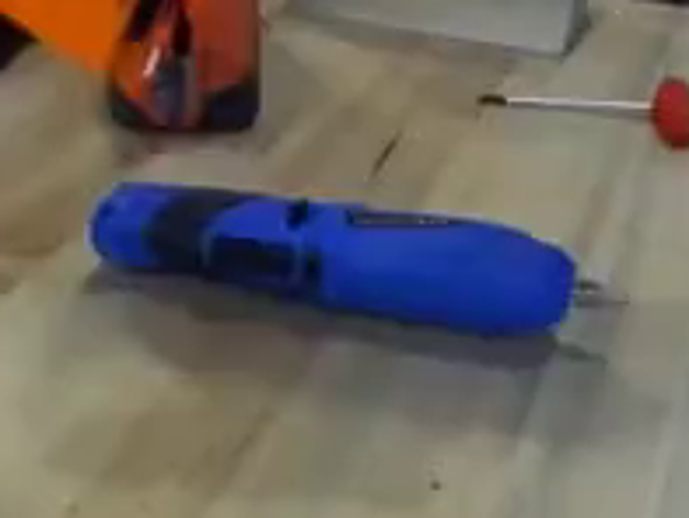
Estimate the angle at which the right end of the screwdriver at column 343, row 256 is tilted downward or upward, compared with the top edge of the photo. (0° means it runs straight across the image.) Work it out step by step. Ends: right column 595, row 296; left column 90, row 215
Result: 9° downward.
